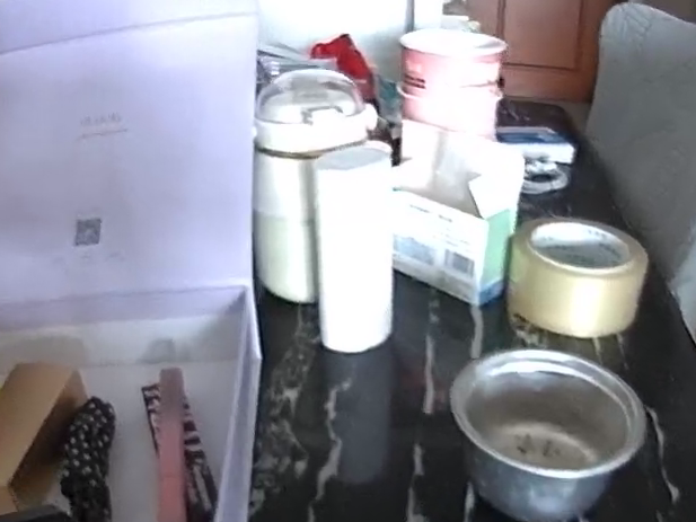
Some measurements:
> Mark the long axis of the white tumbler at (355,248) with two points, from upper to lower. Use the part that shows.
(352,143) and (358,352)
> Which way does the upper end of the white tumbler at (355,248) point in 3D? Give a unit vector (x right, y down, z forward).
(-0.04, -0.88, -0.46)
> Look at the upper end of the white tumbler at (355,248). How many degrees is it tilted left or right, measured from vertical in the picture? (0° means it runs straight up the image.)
left by 2°
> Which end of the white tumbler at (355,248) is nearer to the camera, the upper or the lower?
the upper end
